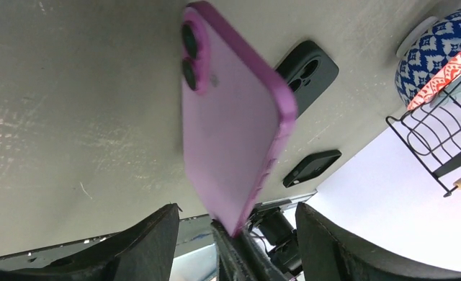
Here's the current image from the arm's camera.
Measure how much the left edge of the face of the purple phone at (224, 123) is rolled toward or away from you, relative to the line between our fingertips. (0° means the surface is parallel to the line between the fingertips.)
55 deg away.
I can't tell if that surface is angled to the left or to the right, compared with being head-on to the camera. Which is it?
Left.
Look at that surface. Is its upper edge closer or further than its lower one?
Closer.
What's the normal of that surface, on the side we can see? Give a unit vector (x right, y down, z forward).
(-0.83, 0.38, -0.41)
